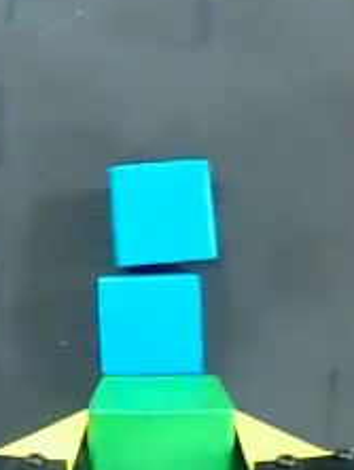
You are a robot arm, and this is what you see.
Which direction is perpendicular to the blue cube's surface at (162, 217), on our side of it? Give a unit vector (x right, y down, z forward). [-0.02, -0.09, -1.00]
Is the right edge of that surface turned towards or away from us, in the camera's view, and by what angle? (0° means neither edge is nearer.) 3 deg towards
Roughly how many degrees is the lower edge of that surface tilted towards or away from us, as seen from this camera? 7 deg towards
